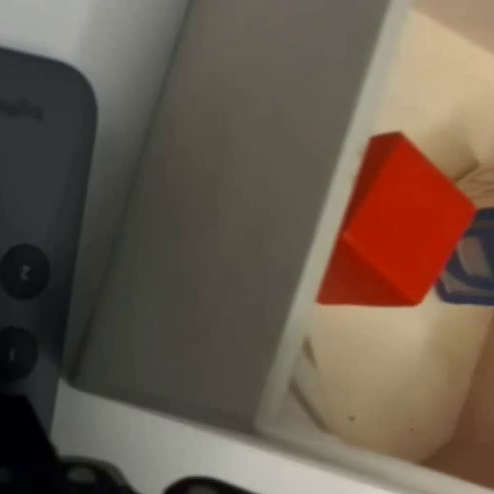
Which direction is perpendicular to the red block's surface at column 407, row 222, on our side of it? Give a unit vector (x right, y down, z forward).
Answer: x=0.63, y=-0.02, z=-0.78
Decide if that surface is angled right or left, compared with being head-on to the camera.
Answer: right
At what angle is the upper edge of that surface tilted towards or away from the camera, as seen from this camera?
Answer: away by 2°
